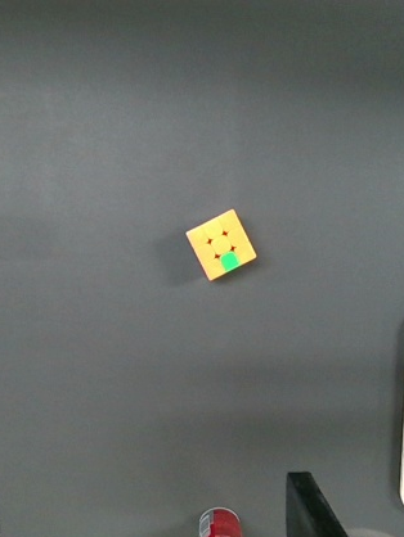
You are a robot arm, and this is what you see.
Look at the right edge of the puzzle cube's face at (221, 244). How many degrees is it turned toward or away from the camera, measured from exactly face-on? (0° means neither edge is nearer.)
6° away
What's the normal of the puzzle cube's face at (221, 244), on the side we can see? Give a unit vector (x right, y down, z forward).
(0.06, 0.04, -1.00)
